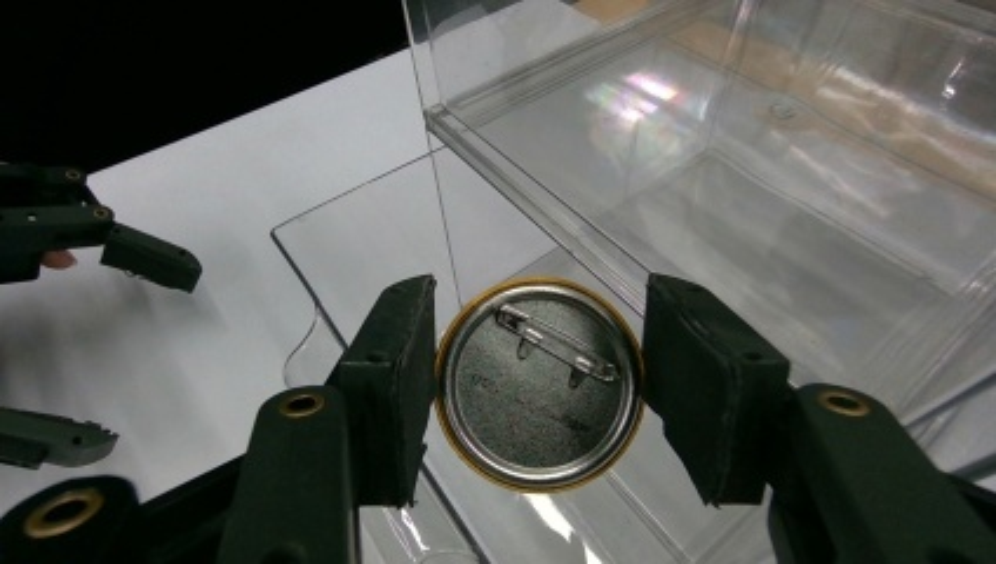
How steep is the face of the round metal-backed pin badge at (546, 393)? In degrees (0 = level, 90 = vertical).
16 degrees.
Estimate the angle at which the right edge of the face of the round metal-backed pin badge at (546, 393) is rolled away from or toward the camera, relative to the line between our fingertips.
3 degrees toward.
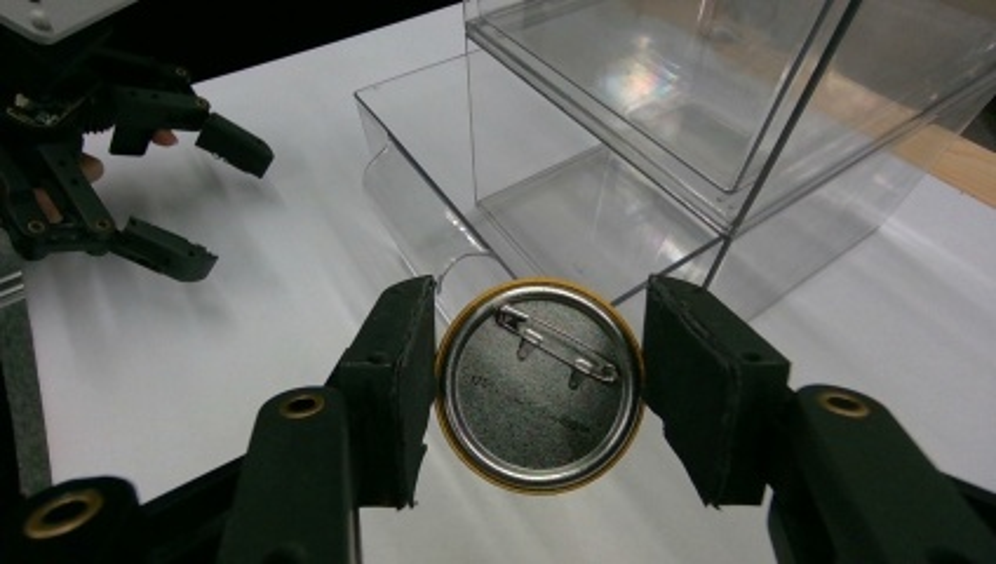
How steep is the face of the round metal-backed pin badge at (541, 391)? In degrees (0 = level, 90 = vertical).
10 degrees.
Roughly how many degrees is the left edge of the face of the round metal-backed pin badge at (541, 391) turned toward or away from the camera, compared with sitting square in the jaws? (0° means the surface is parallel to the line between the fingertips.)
4 degrees away.
